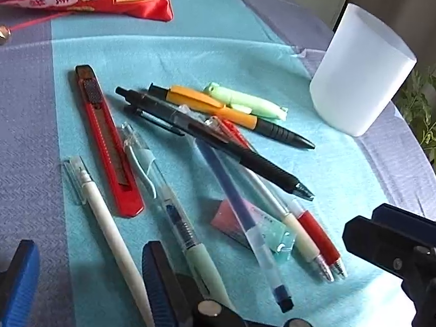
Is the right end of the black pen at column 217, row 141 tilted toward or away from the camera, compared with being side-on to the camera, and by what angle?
13 deg toward
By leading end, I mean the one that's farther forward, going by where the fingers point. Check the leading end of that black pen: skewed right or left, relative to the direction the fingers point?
left
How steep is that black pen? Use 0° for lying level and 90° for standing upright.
7 deg
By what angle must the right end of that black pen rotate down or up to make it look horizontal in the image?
turn it 29 deg up
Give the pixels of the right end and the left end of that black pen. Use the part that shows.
column 312, row 199 and column 116, row 88
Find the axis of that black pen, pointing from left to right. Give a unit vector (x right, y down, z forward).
x=0.85, y=0.49, z=-0.17
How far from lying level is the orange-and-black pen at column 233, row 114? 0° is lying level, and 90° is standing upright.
2 deg
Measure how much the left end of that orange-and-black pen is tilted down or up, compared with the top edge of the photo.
21 deg up
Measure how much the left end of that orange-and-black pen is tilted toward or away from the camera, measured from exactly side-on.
13 deg toward
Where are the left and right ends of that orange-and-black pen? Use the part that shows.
column 149, row 85 and column 314, row 149
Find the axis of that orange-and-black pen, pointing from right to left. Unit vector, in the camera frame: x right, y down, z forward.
x=-0.92, y=-0.33, z=-0.20
